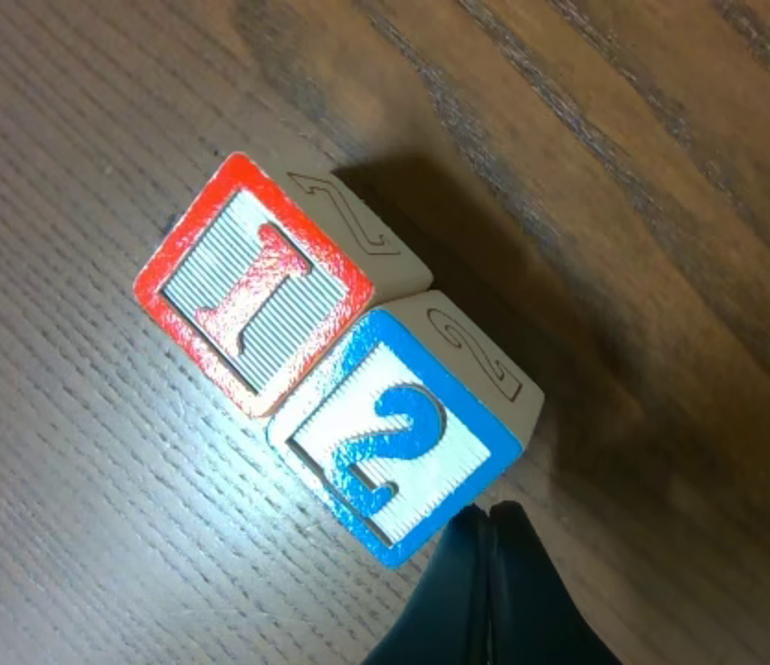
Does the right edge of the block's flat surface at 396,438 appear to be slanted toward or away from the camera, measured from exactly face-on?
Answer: toward the camera
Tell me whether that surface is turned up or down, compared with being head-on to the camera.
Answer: down
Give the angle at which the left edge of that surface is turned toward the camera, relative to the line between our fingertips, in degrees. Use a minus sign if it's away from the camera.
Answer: -10
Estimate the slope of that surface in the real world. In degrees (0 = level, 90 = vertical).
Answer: 2°
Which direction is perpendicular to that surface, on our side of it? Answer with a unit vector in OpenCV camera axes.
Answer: [-0.34, 0.11, -0.93]
